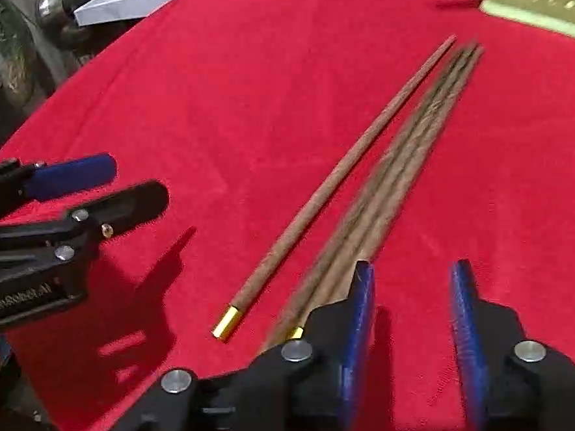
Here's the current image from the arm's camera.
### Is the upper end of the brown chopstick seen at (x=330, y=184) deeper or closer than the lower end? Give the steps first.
Ends: upper (x=453, y=37); lower (x=215, y=337)
Axis, lower to upper (right, down, forward): x=0.59, y=-0.73, z=0.35
Result: deeper

